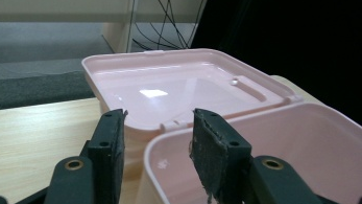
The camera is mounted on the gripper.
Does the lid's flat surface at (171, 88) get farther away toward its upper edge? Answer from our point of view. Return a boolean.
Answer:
True
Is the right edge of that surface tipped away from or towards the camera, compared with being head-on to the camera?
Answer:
Away
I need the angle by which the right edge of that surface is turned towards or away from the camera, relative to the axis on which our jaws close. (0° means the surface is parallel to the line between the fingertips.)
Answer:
Away by 6°
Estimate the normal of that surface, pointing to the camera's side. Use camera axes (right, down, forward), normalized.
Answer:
(0.21, -0.83, -0.51)
